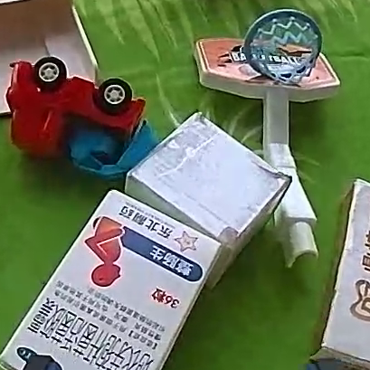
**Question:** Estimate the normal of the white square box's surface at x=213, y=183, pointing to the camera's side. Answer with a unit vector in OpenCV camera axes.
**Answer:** [0.16, -0.56, -0.81]

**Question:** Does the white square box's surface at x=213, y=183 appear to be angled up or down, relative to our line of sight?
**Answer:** up

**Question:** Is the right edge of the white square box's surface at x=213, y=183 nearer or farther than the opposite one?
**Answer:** farther

